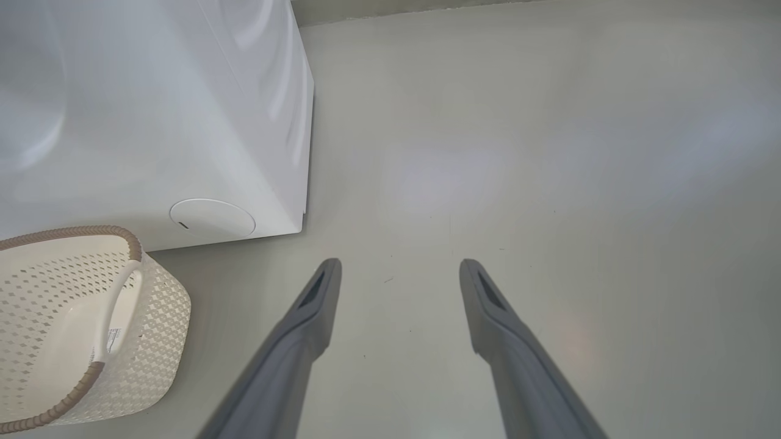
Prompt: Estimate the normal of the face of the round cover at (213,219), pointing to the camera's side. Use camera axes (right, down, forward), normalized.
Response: [0.11, 0.84, -0.53]

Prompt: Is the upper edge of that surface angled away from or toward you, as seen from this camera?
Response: toward

